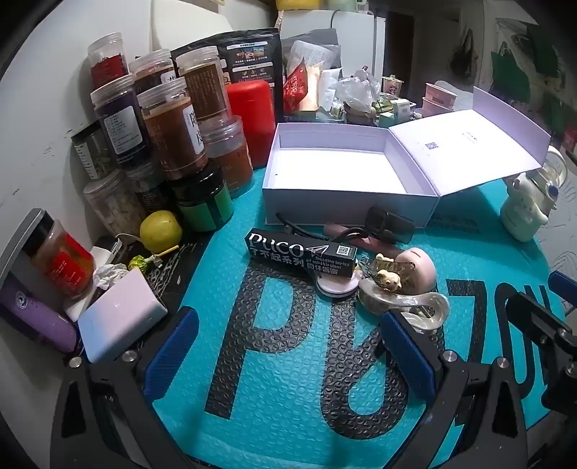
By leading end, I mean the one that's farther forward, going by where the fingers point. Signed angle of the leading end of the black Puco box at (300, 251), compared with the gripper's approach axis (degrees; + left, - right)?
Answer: 63
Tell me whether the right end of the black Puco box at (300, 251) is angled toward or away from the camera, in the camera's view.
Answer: toward the camera
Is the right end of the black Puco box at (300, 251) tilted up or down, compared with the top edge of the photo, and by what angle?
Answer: 12° down
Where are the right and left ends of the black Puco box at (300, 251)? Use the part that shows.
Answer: (355, 263) and (244, 239)
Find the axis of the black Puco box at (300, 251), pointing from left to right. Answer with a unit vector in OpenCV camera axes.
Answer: x=0.89, y=0.17, z=-0.42
